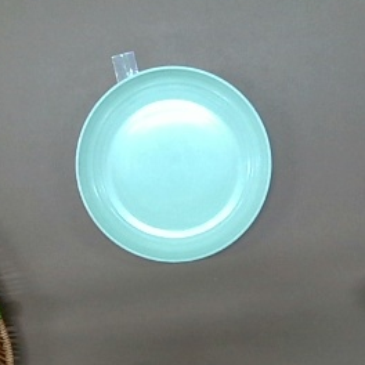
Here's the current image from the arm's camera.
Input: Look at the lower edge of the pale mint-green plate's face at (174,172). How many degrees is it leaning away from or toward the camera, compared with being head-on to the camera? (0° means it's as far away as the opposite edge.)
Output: 2 degrees away.
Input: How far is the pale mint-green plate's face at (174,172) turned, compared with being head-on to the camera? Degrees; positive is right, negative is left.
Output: -1
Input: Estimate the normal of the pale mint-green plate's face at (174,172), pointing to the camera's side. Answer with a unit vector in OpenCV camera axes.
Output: x=-0.01, y=0.05, z=-1.00
